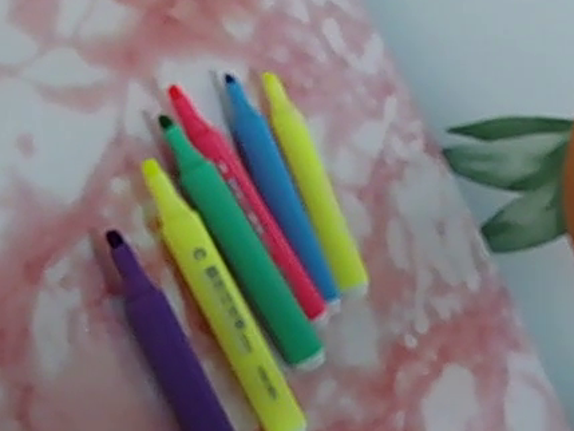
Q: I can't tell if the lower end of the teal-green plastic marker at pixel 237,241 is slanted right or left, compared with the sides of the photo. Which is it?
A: right
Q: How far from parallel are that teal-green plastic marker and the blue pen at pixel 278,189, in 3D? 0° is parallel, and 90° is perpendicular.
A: 15 degrees
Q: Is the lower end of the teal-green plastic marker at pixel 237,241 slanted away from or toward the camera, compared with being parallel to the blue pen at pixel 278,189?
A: away
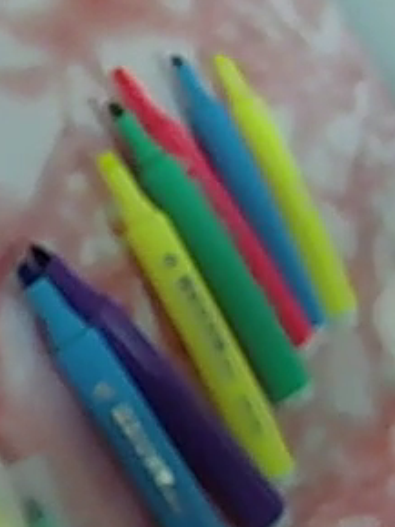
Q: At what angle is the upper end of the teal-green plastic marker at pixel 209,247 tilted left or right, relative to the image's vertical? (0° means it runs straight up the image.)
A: 32 degrees left
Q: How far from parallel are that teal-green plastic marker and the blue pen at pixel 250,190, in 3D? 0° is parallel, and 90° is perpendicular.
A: 13 degrees
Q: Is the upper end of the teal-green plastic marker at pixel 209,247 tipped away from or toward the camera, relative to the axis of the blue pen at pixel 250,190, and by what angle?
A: 12 degrees toward
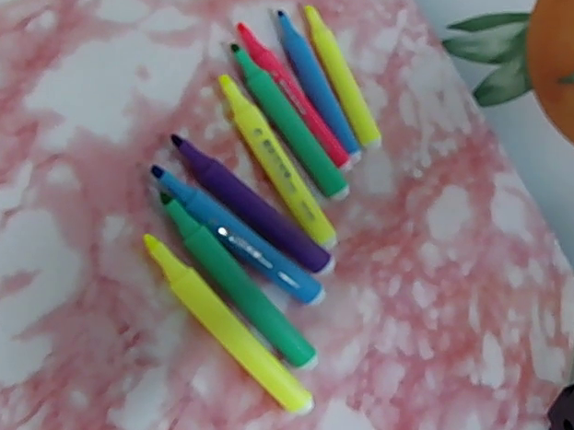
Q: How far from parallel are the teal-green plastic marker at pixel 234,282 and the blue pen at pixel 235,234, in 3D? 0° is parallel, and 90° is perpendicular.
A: 16 degrees
